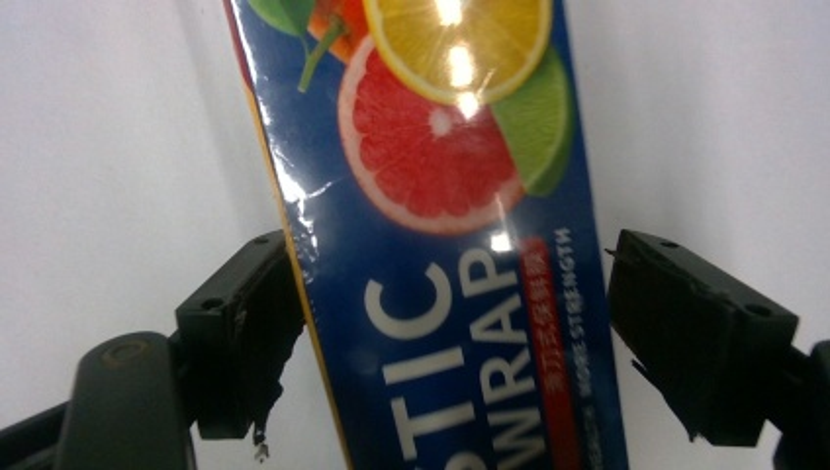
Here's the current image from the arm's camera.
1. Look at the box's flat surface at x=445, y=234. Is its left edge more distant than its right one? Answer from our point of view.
Nope
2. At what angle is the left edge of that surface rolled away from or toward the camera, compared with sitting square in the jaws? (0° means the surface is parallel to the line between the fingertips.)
7 degrees toward the camera
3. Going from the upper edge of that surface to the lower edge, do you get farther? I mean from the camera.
Yep
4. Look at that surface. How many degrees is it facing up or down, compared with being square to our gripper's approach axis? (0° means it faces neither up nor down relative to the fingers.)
10 degrees up
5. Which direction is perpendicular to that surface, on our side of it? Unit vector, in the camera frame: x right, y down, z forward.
[0.12, 0.14, -0.98]
